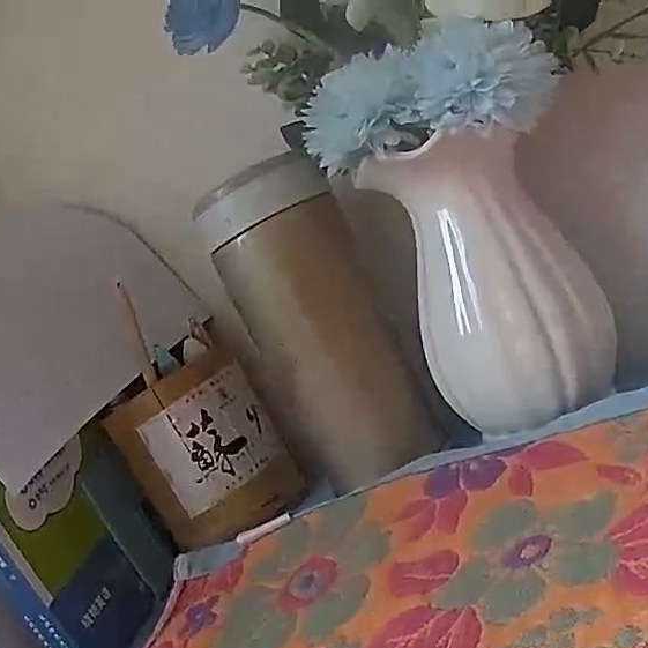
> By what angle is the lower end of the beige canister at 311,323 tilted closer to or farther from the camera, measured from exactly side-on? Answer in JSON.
{"direction": "farther", "degrees": 7}
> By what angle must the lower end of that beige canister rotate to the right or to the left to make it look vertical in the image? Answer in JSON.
{"turn": "left", "degrees": 23}
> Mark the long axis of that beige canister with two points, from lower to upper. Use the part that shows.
382,480 and 247,168
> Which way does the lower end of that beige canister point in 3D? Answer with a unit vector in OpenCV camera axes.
[0.41, 0.90, 0.12]
